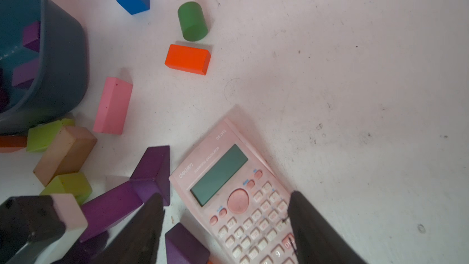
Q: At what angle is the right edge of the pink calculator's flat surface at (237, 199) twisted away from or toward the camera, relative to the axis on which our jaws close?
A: 11° toward the camera.
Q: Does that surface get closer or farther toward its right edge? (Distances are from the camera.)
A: Closer.
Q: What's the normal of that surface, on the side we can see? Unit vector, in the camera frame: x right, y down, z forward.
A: (-0.15, -0.01, -0.99)
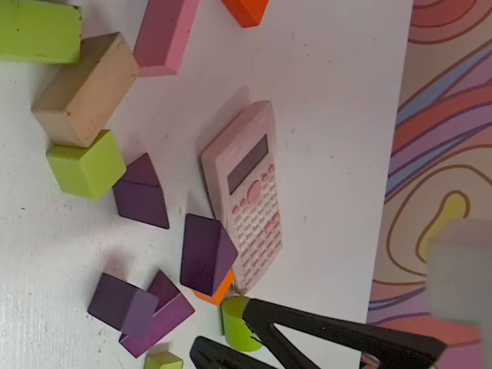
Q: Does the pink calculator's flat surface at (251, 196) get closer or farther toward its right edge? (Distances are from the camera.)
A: Farther.
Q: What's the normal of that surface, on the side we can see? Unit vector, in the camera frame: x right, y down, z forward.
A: (0.88, 0.19, -0.43)
